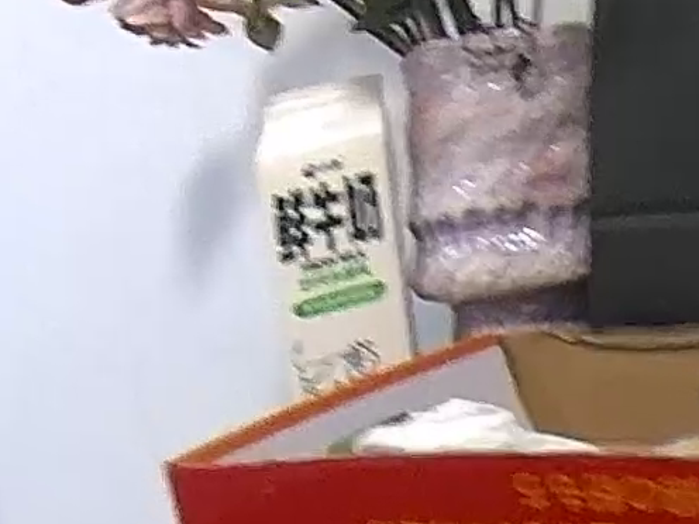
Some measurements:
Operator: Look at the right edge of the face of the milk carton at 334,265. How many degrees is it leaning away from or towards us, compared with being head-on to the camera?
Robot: 6° towards
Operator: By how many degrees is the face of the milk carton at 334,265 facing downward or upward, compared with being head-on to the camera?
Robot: 2° down
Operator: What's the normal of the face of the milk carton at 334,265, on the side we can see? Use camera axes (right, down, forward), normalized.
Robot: x=-0.10, y=0.03, z=-1.00
